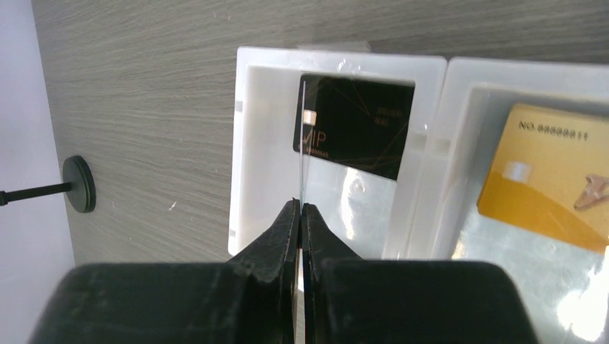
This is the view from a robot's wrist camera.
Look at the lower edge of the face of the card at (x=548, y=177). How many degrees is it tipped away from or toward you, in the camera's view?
away by 10 degrees
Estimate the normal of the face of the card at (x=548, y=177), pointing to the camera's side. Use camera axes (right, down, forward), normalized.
x=-0.58, y=0.16, z=-0.80
